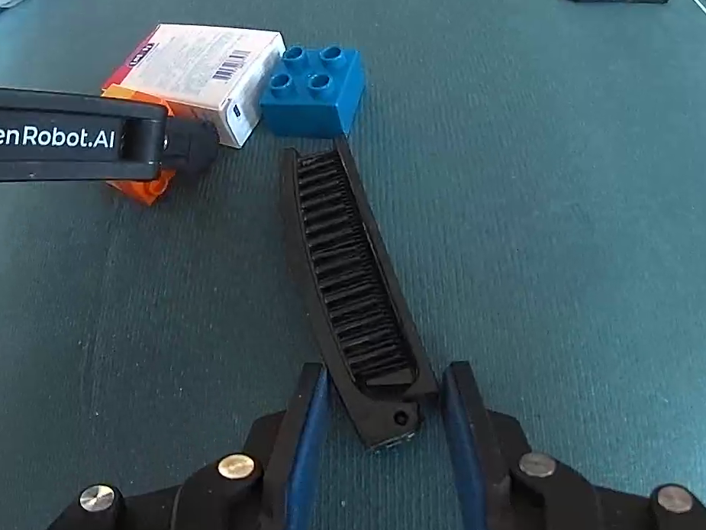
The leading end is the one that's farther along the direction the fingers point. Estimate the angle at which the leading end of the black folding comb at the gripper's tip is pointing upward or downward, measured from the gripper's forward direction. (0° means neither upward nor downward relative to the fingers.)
49° up
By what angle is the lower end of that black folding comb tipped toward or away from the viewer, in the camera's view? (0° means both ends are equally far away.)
25° toward
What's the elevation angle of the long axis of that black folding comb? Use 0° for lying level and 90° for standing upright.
2°
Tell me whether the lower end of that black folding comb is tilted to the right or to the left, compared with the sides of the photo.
right
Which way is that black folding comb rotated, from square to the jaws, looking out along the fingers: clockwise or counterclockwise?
CCW
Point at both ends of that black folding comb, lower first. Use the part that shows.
column 397, row 443 and column 309, row 146
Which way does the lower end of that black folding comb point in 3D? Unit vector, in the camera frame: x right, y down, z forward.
(0.26, 0.86, -0.43)
